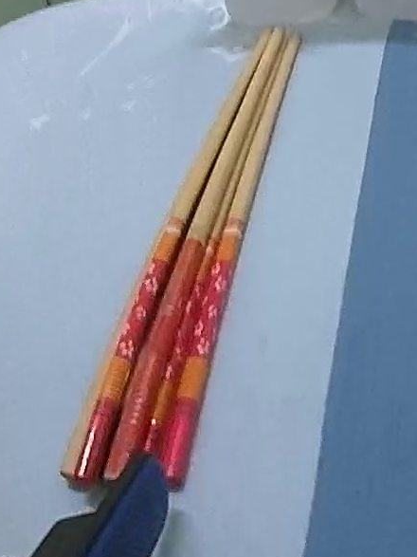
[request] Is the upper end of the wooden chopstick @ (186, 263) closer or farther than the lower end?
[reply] farther
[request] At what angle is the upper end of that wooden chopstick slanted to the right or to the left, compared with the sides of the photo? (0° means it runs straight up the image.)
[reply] right by 21 degrees
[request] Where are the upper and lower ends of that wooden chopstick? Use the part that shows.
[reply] (276, 51) and (115, 481)
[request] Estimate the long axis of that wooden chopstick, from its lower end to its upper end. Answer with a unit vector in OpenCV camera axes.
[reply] x=0.24, y=-0.73, z=0.64
